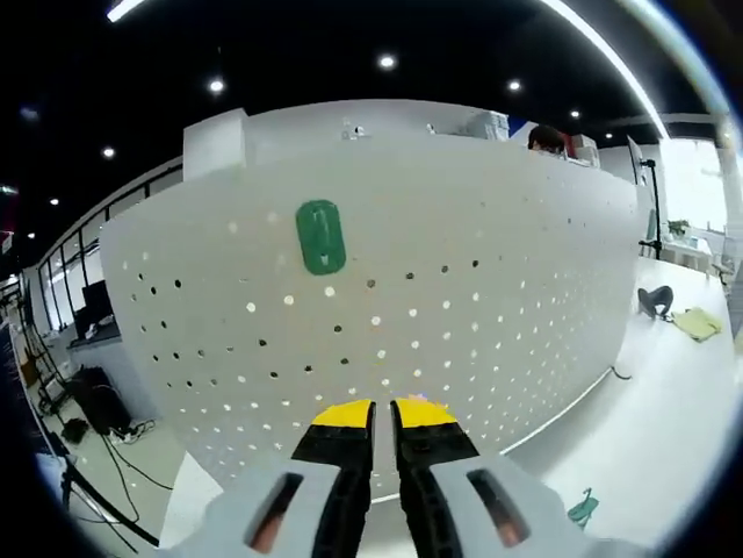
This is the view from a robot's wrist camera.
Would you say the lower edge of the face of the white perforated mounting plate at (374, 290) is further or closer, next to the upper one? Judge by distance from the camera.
Further.
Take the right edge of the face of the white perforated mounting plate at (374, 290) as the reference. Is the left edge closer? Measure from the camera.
Yes.
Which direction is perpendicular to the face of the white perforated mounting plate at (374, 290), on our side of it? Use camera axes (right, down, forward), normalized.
x=0.20, y=0.21, z=-0.96
